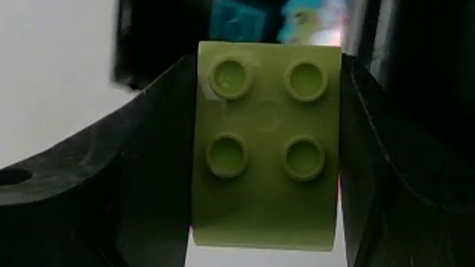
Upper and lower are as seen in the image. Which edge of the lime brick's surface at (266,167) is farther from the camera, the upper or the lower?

Lower.

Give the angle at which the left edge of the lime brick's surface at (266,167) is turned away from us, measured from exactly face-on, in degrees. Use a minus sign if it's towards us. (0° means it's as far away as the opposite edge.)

1

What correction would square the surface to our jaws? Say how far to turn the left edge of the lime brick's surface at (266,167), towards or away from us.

Turn it away from us by 2 degrees.

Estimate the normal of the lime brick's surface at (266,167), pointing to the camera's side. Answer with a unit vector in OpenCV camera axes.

[-0.06, 0.12, -0.99]

